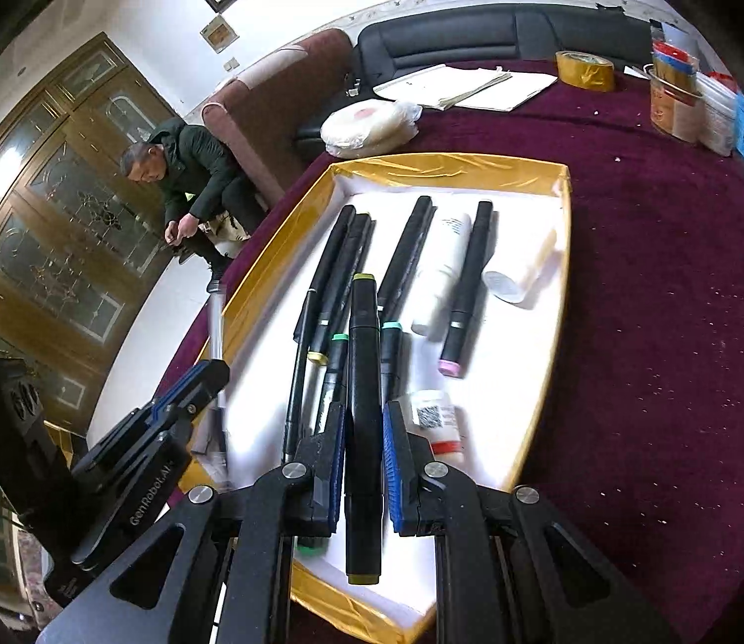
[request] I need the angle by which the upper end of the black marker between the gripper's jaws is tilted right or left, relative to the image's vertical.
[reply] 0°
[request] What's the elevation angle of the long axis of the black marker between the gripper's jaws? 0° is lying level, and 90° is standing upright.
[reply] 4°
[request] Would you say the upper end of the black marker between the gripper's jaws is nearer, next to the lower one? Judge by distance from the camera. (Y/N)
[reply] N
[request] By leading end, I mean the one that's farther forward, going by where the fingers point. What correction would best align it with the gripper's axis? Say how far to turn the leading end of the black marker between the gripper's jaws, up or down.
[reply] Turn it 43° down
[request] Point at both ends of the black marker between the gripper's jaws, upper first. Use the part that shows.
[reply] (362, 274) and (365, 584)
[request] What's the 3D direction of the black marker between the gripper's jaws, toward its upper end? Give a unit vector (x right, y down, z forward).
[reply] (-0.03, -0.82, 0.57)
